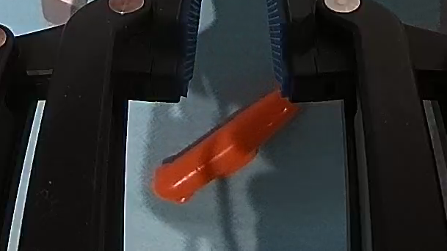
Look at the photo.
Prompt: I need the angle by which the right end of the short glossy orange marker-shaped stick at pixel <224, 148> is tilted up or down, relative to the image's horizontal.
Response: 35° up.

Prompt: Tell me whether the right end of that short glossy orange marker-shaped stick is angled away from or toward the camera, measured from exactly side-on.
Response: Toward.

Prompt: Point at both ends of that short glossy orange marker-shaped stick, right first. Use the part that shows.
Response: <290, 98> and <154, 193>

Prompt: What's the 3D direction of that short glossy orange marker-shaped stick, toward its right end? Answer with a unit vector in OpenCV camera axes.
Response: (0.75, -0.62, -0.22)

